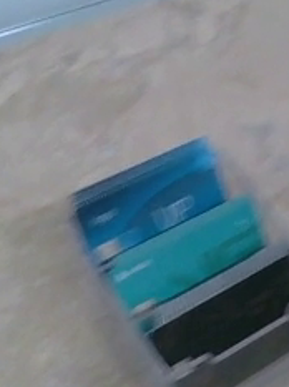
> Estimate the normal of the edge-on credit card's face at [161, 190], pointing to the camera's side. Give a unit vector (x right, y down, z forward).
[0.32, -0.18, -0.93]
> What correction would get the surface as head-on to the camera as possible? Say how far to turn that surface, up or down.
Turn it 12° down
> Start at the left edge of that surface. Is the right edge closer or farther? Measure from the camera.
Farther
